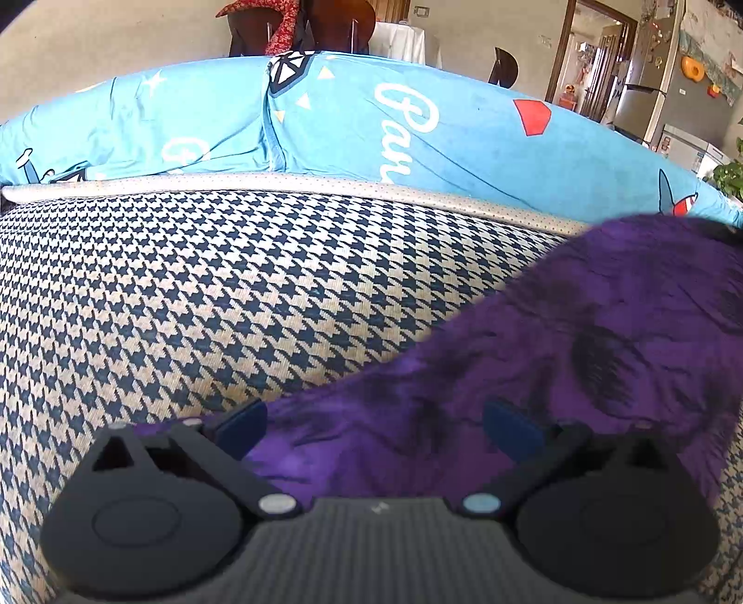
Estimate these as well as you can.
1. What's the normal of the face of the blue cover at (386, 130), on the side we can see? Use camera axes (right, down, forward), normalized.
[0.02, 0.38, -0.92]
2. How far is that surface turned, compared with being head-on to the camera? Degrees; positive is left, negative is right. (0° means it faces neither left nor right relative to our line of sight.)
-3
